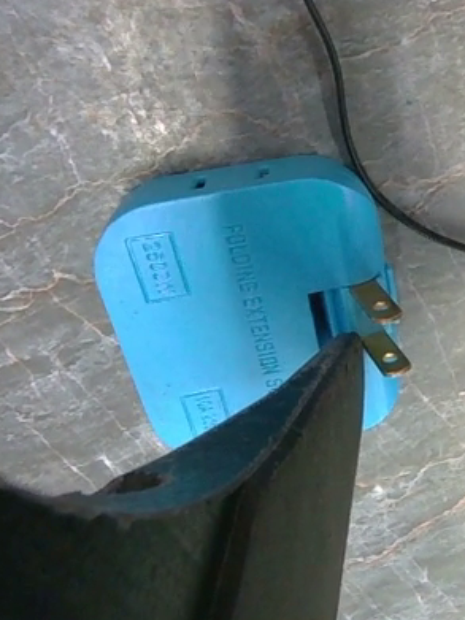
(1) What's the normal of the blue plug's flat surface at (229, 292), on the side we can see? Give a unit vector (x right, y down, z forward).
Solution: (-0.09, 0.48, -0.87)
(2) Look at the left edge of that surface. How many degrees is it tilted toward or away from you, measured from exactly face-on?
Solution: away from me by 6°
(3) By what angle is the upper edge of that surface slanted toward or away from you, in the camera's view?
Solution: toward me by 28°
